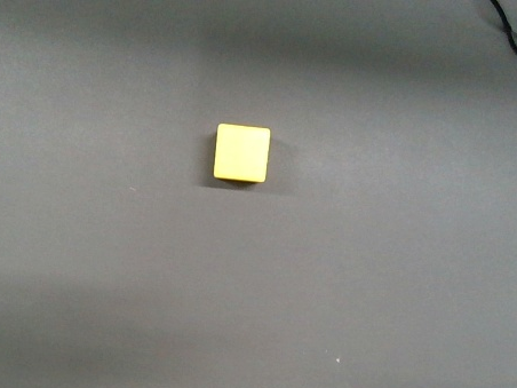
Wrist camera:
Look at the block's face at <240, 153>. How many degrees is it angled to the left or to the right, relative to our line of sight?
Right by 3°.
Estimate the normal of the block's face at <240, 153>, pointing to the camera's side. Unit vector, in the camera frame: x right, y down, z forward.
(0.09, -0.01, -1.00)
